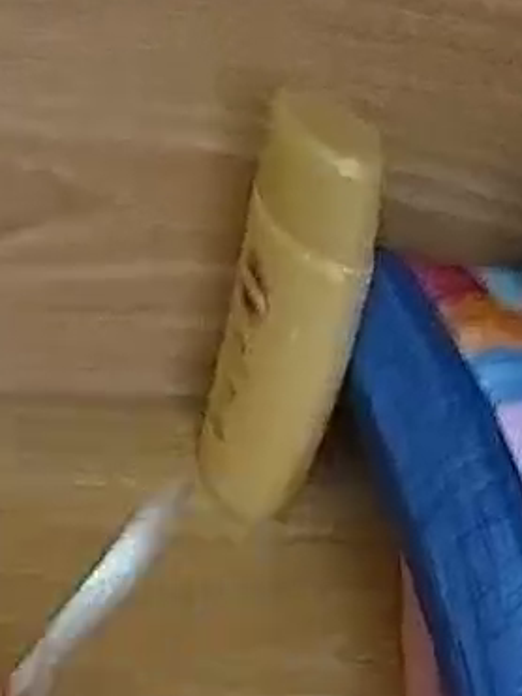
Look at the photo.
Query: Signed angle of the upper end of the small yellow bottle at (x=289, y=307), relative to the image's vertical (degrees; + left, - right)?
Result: -13
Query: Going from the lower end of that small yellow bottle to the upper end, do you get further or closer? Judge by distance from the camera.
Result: closer
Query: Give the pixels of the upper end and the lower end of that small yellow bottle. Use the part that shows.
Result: (x=330, y=98) and (x=232, y=512)
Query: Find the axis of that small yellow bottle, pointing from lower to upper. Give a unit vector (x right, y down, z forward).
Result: (0.23, -0.81, -0.53)
